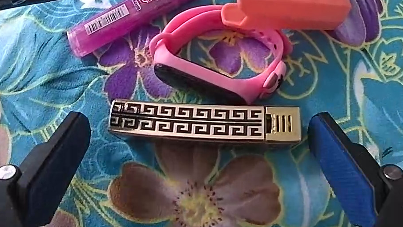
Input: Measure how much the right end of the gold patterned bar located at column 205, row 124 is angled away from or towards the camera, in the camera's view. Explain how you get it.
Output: Ends: right column 302, row 126; left column 109, row 114
Axis, left to right (right, down, forward): x=1.00, y=0.07, z=-0.07
Result: Towards the camera by 4°
